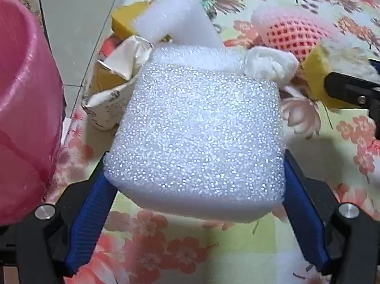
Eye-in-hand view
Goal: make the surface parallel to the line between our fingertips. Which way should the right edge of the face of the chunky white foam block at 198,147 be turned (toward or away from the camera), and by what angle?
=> Turn it toward the camera by 7°
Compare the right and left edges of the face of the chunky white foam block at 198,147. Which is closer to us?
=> The left edge
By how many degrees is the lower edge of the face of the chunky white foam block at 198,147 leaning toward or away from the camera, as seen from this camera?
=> Toward the camera by 21°
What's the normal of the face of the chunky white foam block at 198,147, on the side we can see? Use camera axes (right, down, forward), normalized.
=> (0.11, -0.37, -0.92)
